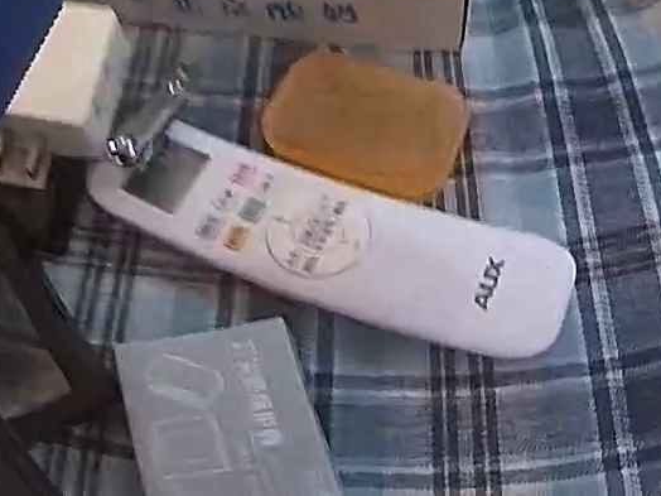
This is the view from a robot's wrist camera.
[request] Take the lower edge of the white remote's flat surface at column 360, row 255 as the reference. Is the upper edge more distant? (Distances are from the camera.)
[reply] Yes.
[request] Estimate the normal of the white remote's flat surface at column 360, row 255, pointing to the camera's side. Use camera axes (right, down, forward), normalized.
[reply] x=-0.09, y=-0.38, z=-0.92
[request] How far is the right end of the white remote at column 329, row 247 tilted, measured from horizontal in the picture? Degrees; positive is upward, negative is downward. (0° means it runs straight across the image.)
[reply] -19
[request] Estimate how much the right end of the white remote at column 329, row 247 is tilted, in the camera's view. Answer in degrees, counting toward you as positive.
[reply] 15
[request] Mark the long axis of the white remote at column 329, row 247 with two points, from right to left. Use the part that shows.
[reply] column 567, row 311 and column 102, row 150
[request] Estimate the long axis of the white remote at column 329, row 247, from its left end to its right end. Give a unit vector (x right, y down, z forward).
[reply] x=0.91, y=0.34, z=-0.23
